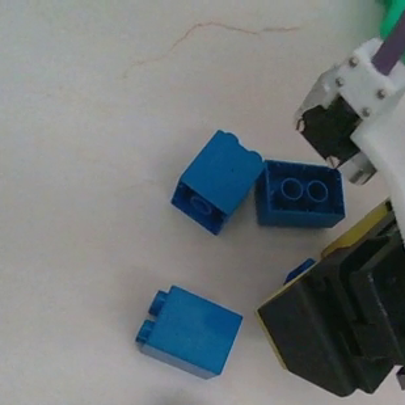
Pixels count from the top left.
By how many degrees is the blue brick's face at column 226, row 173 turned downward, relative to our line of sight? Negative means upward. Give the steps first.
Normal (right, down, forward): (0.22, -0.38, -0.90)
Result: -26
